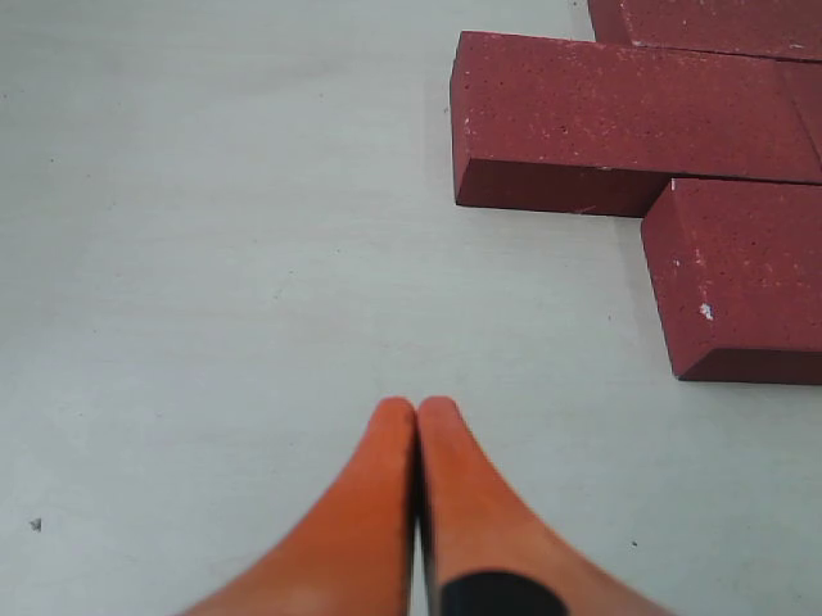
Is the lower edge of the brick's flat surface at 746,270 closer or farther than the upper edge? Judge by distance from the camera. Closer.
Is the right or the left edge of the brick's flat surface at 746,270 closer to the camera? Left.
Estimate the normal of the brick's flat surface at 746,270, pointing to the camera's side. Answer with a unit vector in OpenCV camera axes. [0.11, -0.46, -0.88]
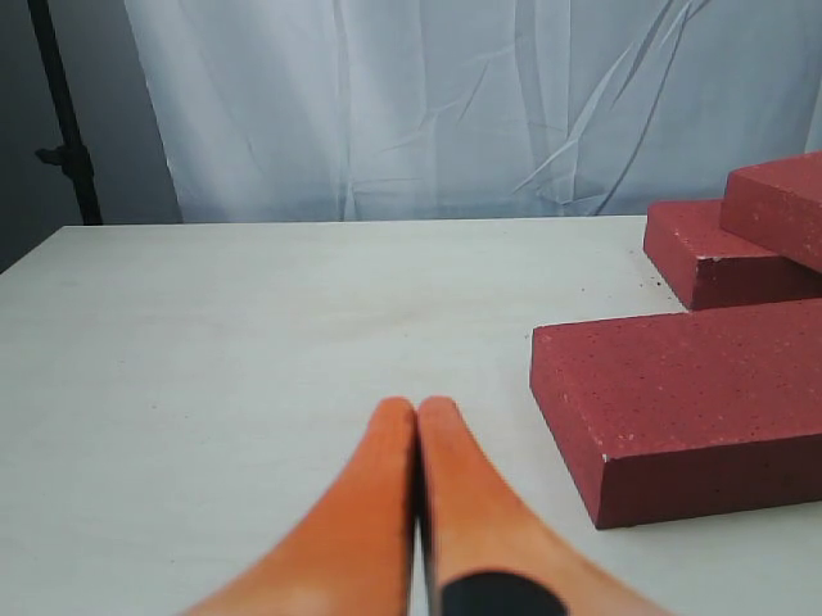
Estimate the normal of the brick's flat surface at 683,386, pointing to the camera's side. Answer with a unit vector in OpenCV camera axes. [-0.04, -0.86, -0.51]
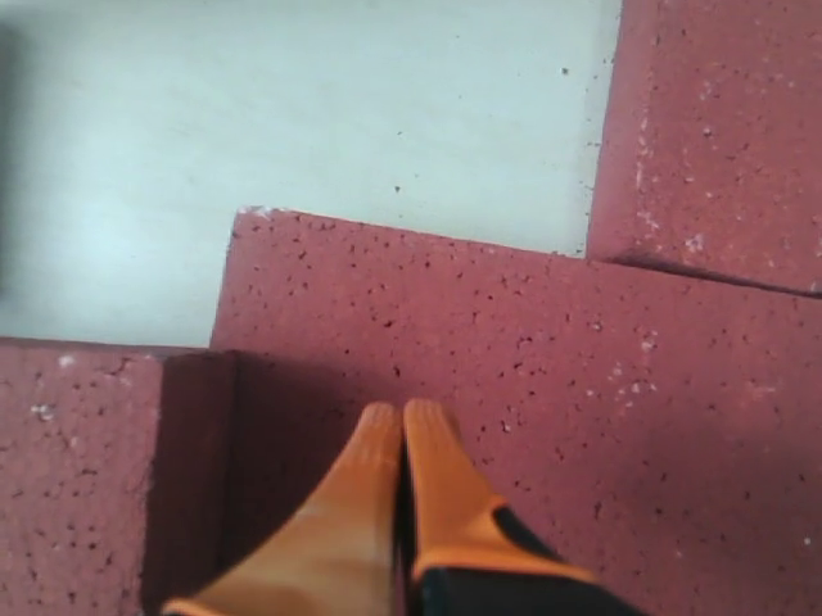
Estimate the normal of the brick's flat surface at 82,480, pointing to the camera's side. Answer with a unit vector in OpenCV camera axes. [-0.06, -0.02, -1.00]
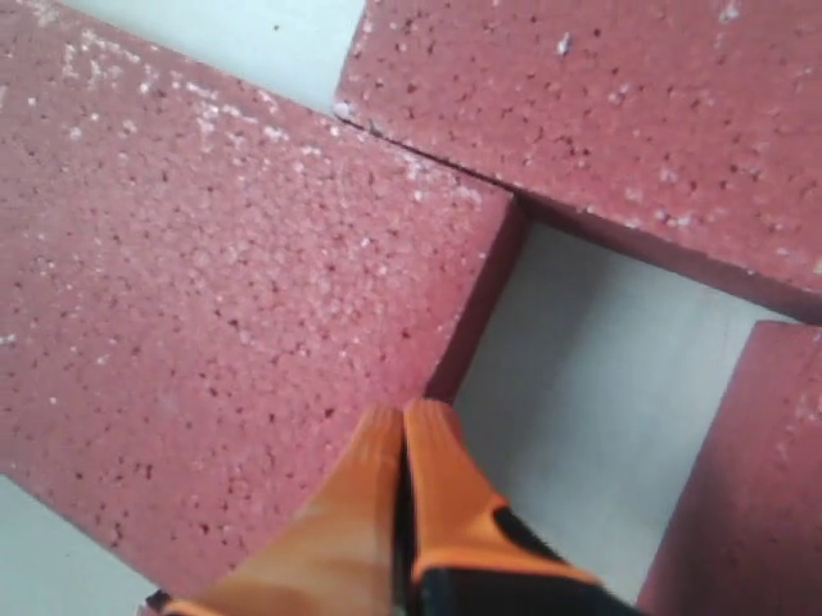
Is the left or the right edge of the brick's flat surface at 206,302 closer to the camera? Right.
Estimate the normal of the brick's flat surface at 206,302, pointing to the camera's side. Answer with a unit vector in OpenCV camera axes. [-0.27, -0.01, -0.96]
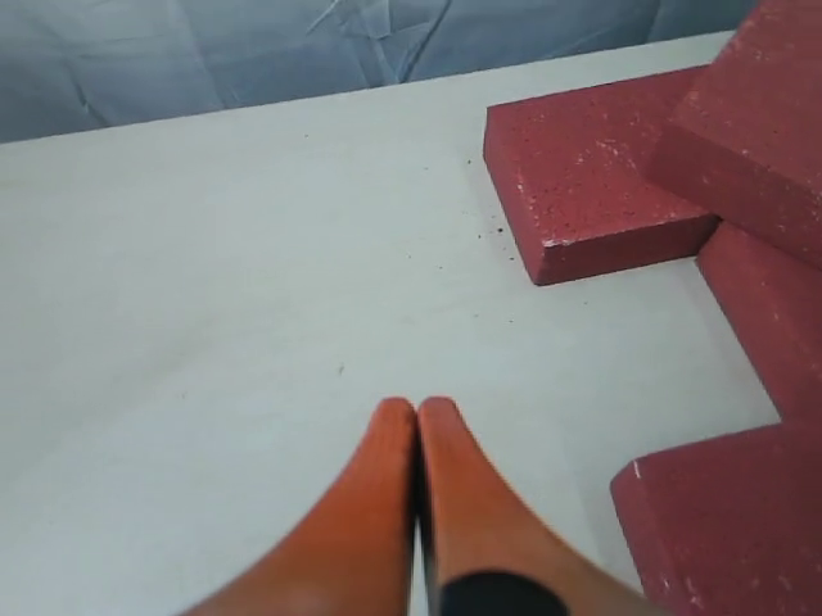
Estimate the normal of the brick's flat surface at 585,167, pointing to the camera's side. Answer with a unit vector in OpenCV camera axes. [-0.02, -0.46, -0.89]
